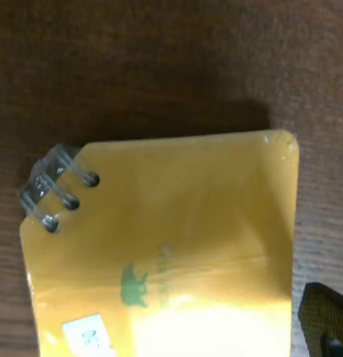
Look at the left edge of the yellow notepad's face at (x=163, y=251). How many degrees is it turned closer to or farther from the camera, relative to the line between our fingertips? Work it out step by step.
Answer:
Normal (right, down, forward): (0.11, 0.18, -0.98)
Line between the fingertips: (1.00, 0.01, 0.07)
Result: closer by 3°
